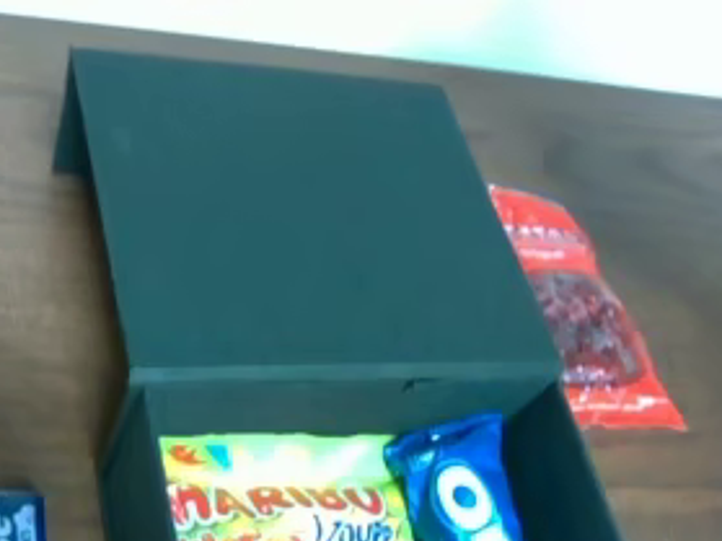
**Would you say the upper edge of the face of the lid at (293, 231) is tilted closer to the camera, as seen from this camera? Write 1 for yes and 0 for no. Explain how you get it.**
Normal (right, down, forward): (0.41, -0.61, -0.67)
Result: 0

